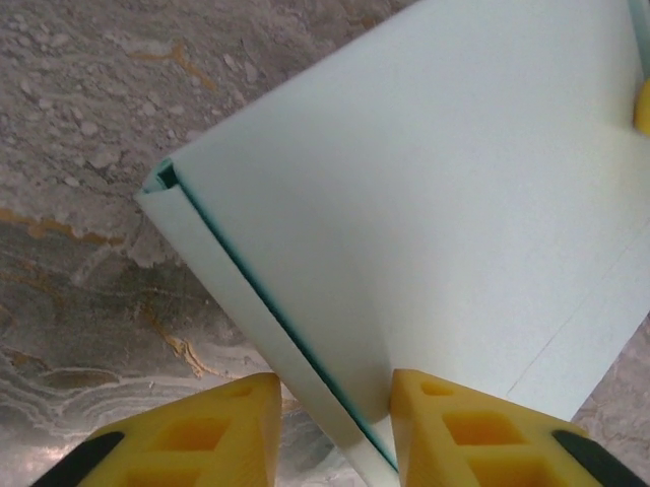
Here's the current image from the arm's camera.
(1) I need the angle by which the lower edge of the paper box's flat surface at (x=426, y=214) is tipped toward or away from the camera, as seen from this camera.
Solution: away by 1 deg
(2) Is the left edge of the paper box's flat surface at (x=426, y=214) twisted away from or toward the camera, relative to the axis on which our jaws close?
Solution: toward
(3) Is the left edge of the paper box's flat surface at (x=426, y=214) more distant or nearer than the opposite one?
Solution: nearer
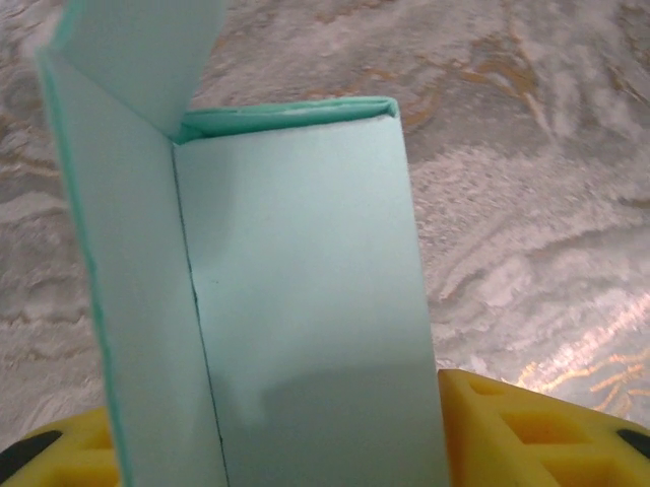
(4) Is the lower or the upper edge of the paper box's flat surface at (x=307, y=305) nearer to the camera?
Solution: upper
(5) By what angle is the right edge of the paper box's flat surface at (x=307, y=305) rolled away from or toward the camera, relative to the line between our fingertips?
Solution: away by 3 deg
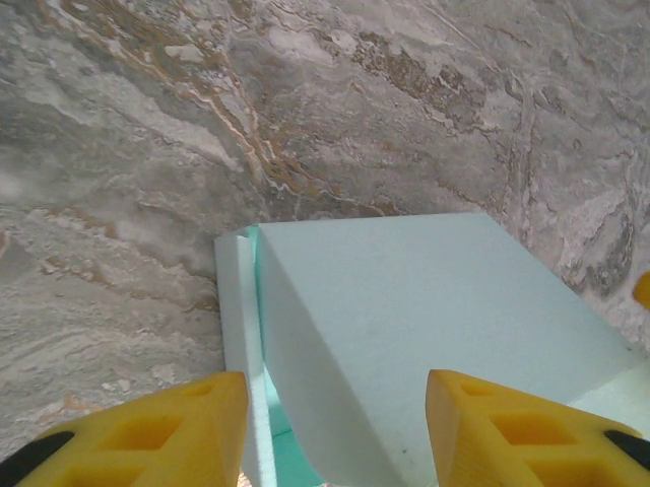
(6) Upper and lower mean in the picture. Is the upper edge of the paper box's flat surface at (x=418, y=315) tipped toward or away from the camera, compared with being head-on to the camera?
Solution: away
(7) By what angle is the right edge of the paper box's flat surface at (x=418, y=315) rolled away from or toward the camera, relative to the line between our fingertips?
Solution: away by 19 deg
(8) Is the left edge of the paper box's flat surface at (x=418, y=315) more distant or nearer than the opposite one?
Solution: nearer
